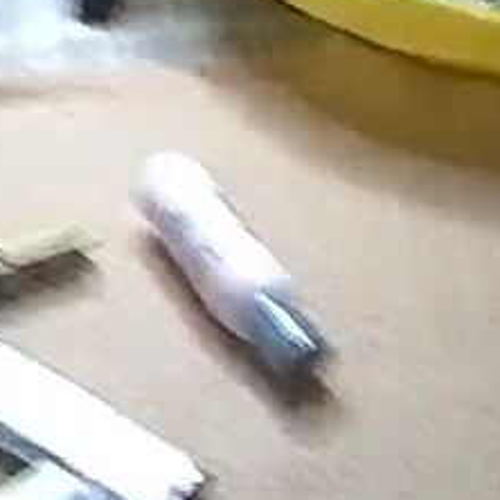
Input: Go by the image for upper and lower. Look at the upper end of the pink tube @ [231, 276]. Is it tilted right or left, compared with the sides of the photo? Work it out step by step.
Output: Ends: upper [144, 163]; lower [317, 389]
Result: left
